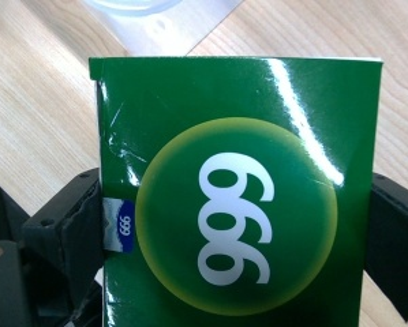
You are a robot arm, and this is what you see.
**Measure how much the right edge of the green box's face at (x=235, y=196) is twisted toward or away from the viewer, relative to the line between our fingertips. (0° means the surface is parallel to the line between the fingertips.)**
toward by 3°

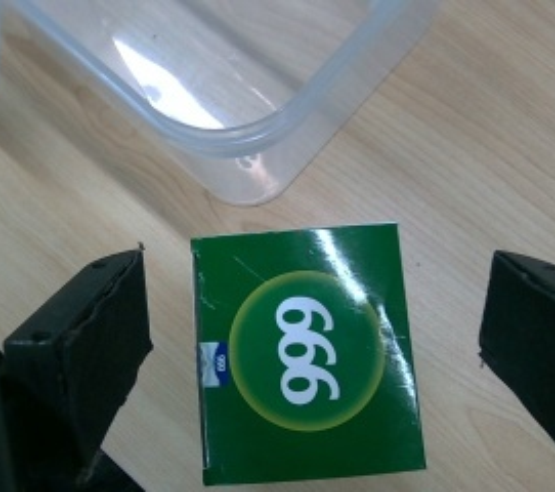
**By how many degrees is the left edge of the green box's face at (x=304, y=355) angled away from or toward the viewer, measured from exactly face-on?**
toward by 3°

